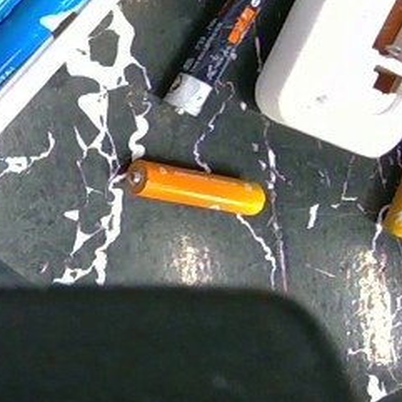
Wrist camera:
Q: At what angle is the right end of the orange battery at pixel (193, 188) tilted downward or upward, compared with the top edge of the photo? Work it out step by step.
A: Ends: right (264, 202); left (127, 175)
Result: Downward by 11 deg
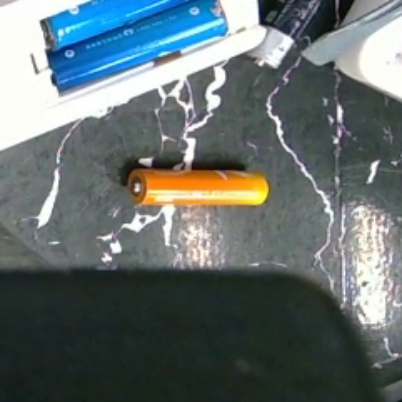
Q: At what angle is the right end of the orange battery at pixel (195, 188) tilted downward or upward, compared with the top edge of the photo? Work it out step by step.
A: Ends: right (268, 189); left (127, 187)
Result: Downward by 1 deg
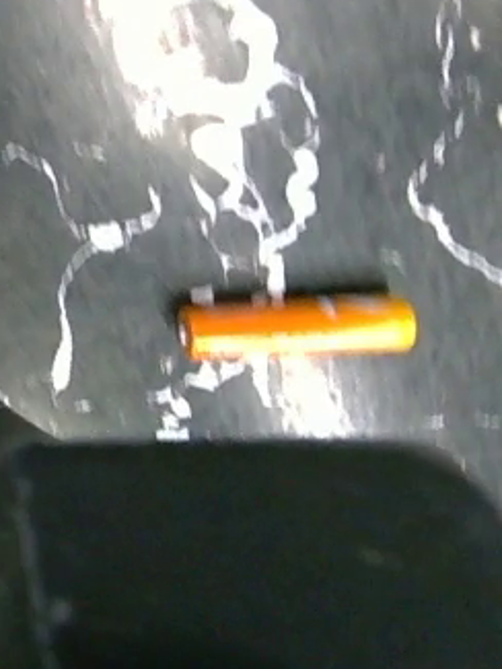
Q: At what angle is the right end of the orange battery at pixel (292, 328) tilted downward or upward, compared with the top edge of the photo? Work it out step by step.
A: Ends: right (417, 324); left (181, 332)
Result: Upward by 2 deg
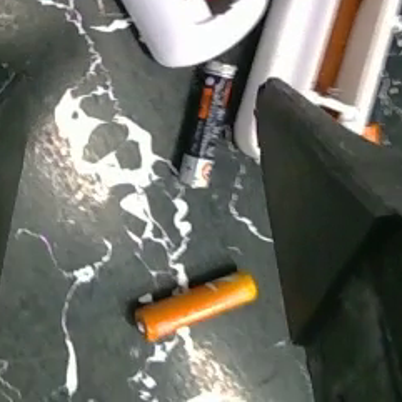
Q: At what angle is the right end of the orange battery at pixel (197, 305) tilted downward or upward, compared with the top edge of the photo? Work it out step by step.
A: Ends: right (255, 283); left (137, 326)
Result: Upward by 20 deg
